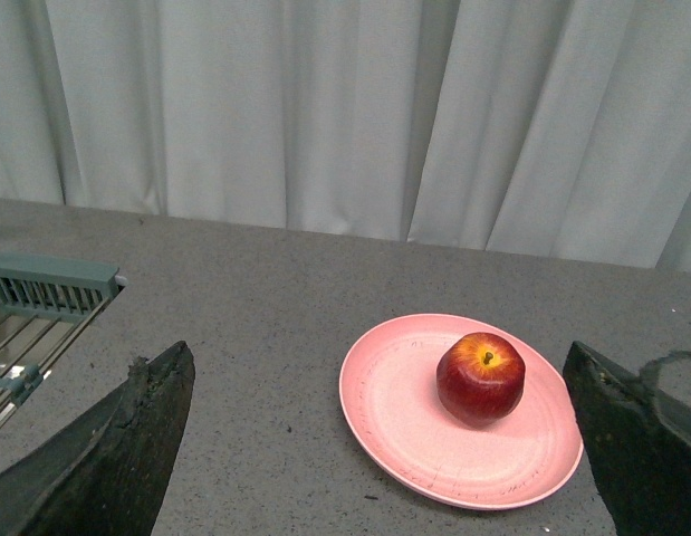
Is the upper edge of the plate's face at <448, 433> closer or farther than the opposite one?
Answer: Farther.
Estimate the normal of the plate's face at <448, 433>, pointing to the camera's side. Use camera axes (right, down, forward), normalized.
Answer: [0.06, -0.82, -0.57]
